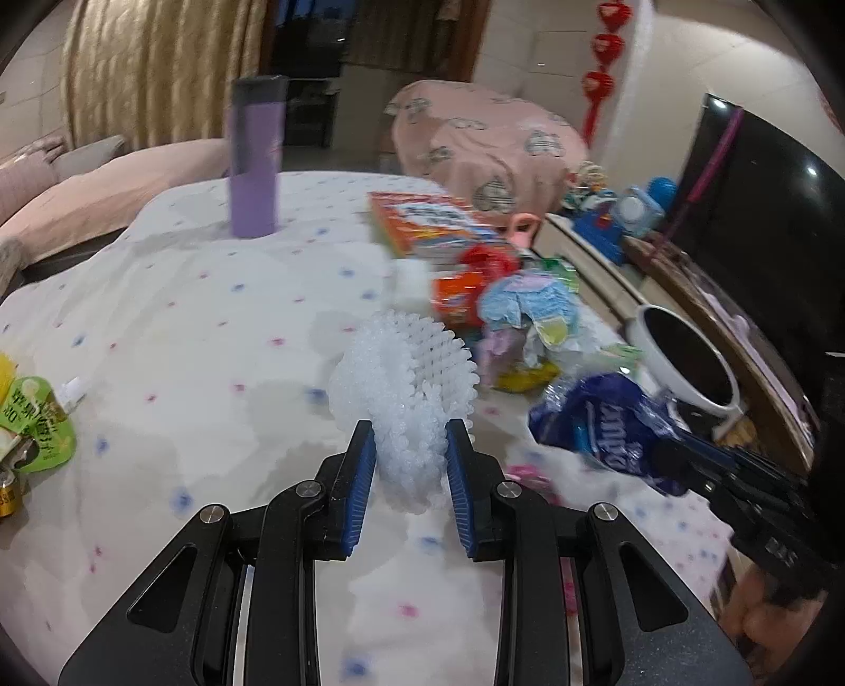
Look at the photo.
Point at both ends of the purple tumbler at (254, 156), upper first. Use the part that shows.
(259, 76) and (256, 237)
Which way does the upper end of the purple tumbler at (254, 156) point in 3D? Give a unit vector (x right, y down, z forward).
x=0.22, y=-0.70, z=-0.68
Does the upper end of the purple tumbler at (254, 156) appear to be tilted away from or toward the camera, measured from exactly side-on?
Toward.
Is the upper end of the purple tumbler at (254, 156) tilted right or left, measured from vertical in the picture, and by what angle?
1 degree right.
